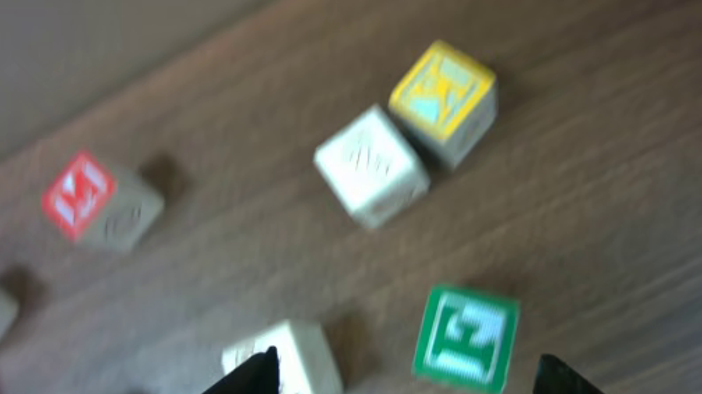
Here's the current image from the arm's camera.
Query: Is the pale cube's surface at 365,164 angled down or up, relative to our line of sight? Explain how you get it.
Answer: Normal (right, down, forward): [-0.27, -0.22, -0.94]
Result: Up
